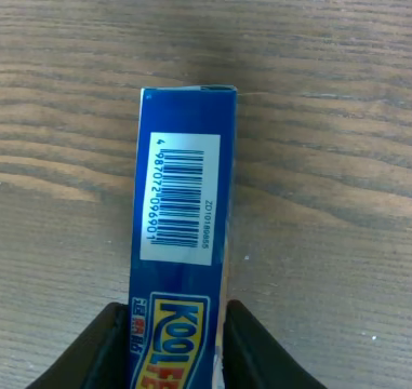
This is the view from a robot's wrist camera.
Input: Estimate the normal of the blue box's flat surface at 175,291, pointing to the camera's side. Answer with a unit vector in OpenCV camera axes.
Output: (-0.04, -0.17, -0.98)
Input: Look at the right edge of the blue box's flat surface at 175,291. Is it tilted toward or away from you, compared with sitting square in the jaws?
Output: Toward.
